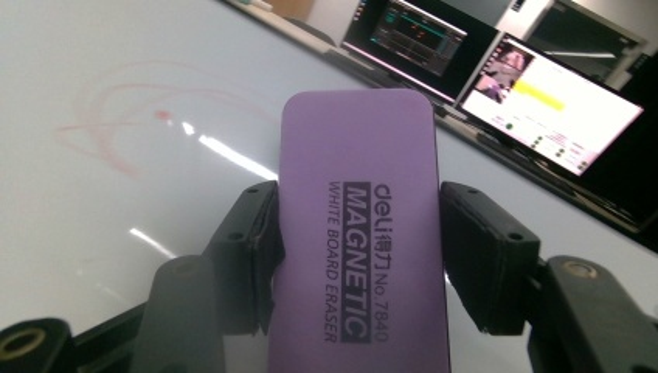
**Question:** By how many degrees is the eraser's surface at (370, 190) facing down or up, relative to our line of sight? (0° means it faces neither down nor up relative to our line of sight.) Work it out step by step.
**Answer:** Normal (right, down, forward): x=-0.01, y=-0.13, z=-0.99
Result: 7° up

